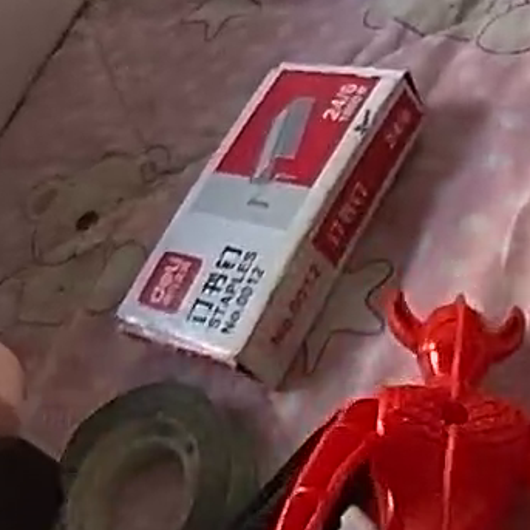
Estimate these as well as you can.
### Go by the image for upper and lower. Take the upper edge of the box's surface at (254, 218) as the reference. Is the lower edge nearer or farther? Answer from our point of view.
Nearer.

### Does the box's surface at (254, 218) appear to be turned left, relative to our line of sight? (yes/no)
Yes.

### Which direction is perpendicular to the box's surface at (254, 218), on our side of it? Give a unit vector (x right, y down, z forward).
[-0.51, -0.52, -0.69]

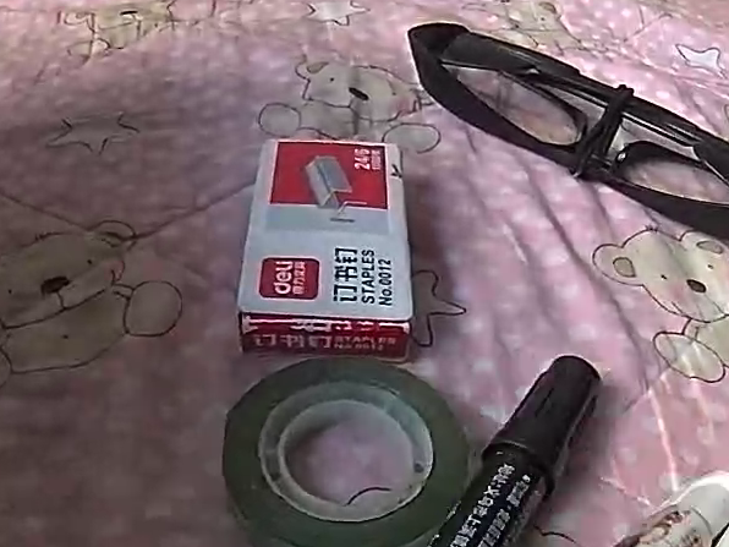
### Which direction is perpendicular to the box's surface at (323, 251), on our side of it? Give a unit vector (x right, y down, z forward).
[0.08, -0.72, -0.69]

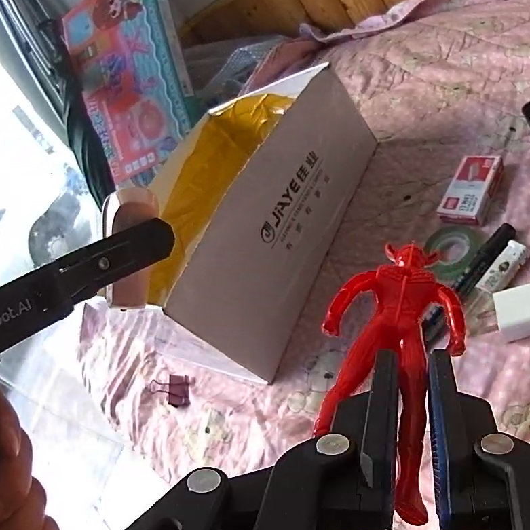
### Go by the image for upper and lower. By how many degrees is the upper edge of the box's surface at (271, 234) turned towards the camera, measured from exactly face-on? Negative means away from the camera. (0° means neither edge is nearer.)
-4

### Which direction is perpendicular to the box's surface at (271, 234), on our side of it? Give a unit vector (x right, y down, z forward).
[0.66, -0.01, -0.75]

